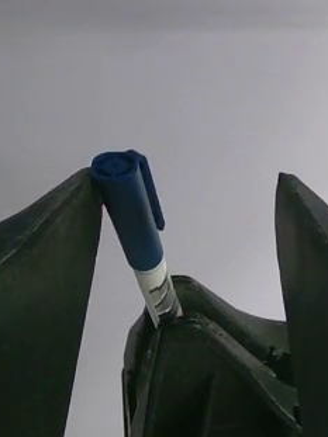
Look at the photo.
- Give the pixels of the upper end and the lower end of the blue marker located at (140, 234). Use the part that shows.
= (117, 149) and (165, 322)
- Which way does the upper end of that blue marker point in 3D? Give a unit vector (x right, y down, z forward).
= [-0.16, -0.66, -0.74]
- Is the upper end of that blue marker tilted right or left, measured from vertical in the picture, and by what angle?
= Left by 16 degrees.
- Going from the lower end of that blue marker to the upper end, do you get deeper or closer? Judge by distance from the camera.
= Closer.
